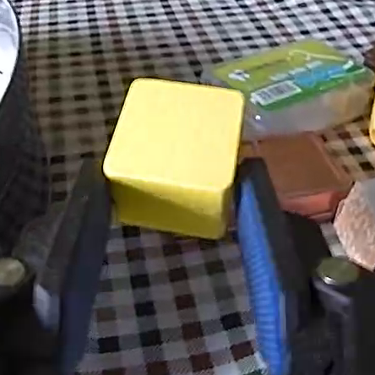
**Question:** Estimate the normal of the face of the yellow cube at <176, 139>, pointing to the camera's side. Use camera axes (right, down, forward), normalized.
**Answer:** [0.00, -0.48, -0.87]

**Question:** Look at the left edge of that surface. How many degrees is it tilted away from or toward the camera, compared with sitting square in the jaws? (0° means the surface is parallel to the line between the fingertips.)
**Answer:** Away from the camera by 2 deg

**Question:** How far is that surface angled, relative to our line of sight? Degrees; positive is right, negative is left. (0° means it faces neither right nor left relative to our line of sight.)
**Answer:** -1

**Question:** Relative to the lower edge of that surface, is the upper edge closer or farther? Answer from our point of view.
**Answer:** Farther

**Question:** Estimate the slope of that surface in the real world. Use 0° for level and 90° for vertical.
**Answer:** 16 deg

